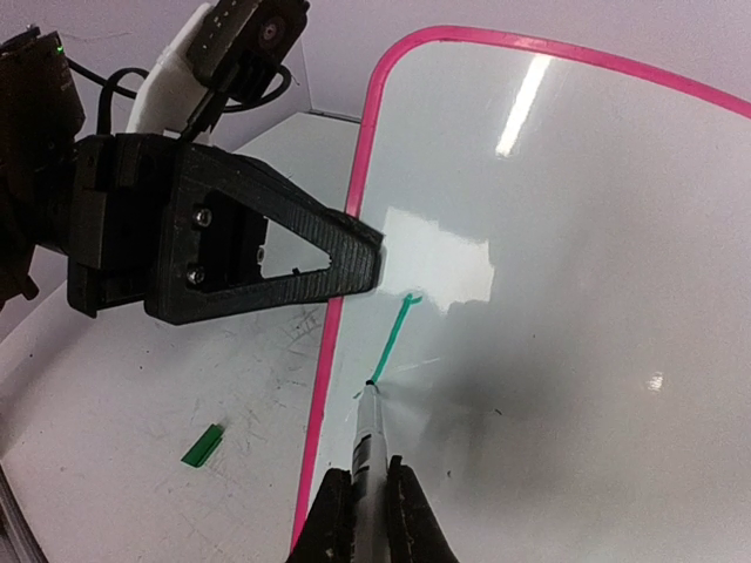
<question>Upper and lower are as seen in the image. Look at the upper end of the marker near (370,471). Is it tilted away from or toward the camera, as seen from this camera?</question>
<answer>away</answer>
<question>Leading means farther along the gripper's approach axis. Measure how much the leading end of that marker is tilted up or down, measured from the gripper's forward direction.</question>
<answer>15° down</answer>
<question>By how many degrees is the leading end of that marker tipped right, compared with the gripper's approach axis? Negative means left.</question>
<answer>1</answer>
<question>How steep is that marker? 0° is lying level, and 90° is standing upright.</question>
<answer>36°</answer>
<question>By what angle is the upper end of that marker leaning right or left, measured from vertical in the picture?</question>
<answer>0°</answer>
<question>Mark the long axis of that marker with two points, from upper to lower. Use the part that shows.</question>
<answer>(370,380) and (369,562)</answer>
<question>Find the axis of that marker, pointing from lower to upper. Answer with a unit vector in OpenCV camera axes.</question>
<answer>[-0.01, -0.19, 0.98]</answer>
